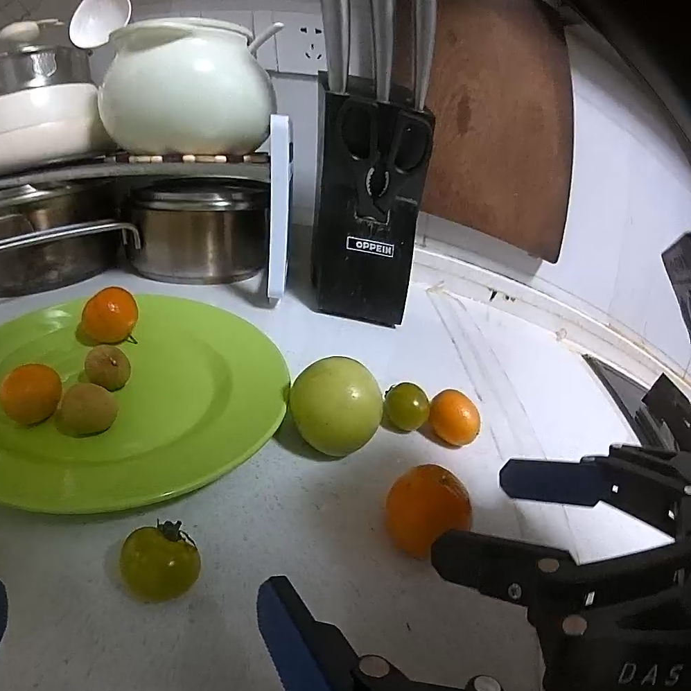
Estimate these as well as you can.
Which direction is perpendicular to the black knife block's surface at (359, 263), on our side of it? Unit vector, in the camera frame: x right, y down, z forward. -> x=0.07, y=0.32, z=-0.95
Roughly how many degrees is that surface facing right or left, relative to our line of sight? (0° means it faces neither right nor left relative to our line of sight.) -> 7 degrees right.
